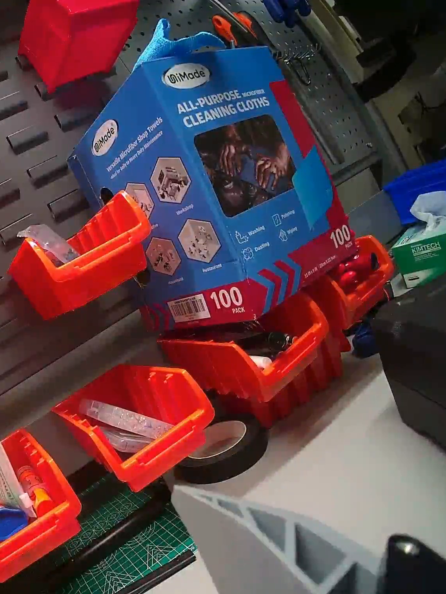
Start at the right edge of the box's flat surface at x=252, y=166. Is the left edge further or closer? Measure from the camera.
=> Closer.
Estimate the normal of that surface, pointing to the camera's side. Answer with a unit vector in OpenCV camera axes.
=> (0.66, -0.12, -0.74)
